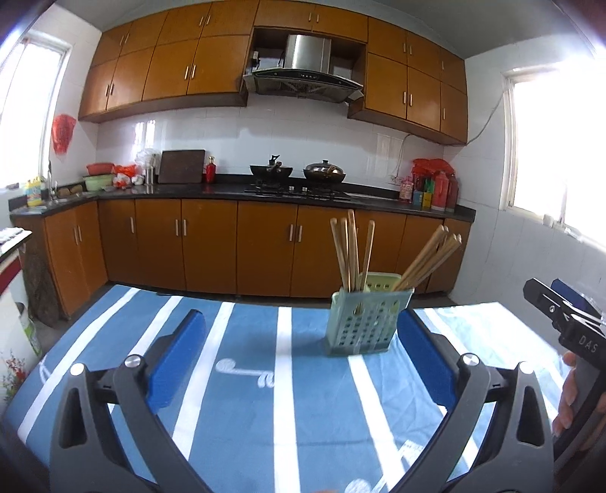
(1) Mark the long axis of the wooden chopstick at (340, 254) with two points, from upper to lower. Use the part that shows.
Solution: (332, 218) and (347, 291)
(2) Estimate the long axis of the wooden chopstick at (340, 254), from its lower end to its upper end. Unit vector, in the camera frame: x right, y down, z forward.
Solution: (-0.25, -0.79, -0.56)
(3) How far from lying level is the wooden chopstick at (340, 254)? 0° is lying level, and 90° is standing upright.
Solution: 63 degrees
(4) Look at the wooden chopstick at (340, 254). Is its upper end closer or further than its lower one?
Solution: closer
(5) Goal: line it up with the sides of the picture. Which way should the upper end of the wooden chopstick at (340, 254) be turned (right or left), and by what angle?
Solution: turn it right by 11 degrees
